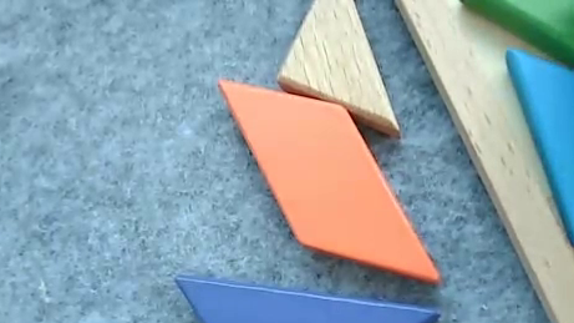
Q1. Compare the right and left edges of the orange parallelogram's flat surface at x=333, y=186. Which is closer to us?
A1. The right edge.

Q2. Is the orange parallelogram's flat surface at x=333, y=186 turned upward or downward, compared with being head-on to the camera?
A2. Upward.

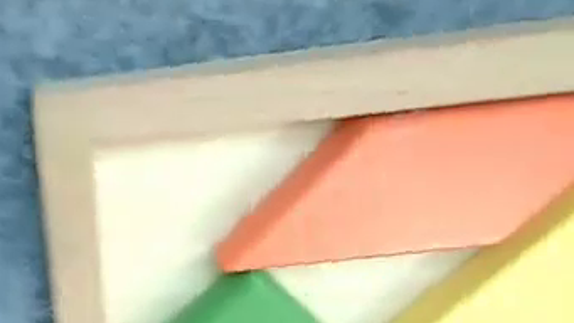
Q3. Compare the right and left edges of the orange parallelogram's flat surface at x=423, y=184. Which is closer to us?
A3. The left edge.

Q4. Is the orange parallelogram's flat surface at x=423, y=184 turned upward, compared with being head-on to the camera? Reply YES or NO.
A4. NO

